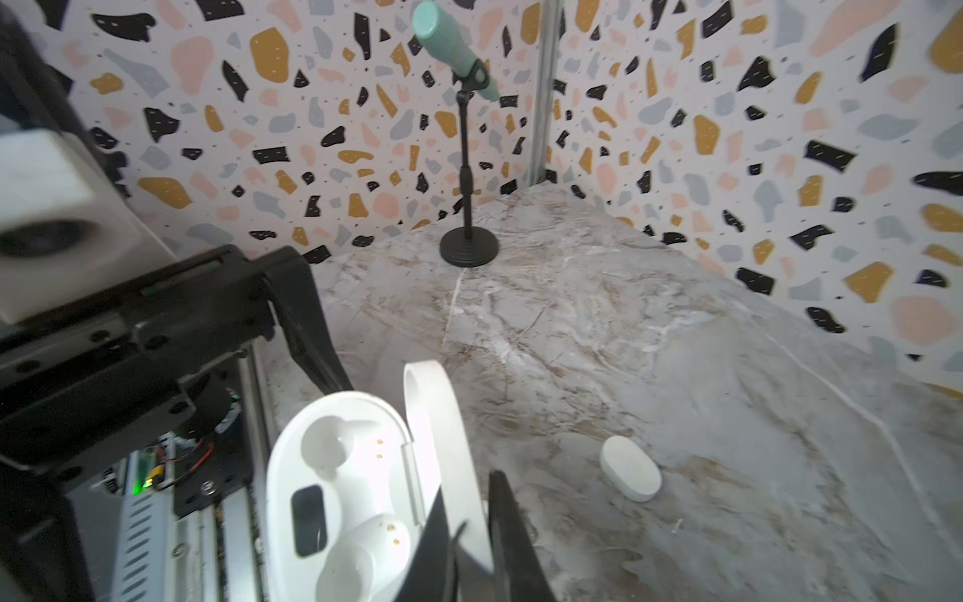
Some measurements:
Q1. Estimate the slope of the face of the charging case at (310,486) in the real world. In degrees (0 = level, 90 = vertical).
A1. 29°

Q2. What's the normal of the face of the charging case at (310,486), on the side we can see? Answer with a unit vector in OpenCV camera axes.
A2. (0.30, -0.39, -0.87)

